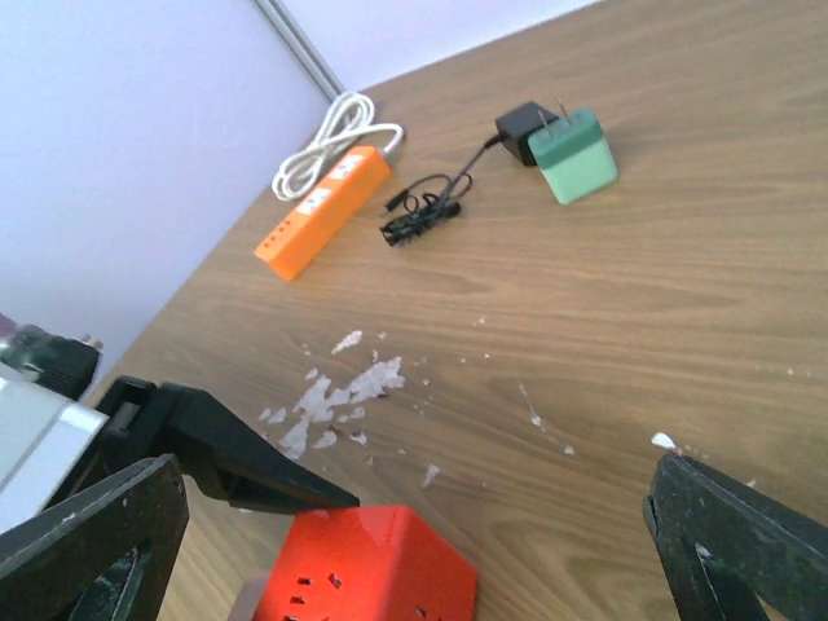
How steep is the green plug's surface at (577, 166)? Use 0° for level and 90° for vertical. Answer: 90 degrees
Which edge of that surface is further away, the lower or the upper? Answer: The lower edge
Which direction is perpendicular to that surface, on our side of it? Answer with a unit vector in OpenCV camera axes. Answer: [0.02, 0.68, -0.73]
